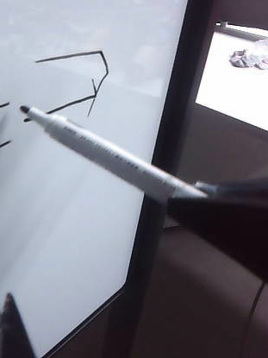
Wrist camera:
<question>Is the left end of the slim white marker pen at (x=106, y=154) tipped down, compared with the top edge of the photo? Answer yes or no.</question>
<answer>No</answer>
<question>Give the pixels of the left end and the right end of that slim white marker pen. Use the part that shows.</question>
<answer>(x=21, y=107) and (x=199, y=206)</answer>
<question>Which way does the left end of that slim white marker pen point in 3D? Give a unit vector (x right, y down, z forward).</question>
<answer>x=-0.86, y=-0.50, z=0.06</answer>
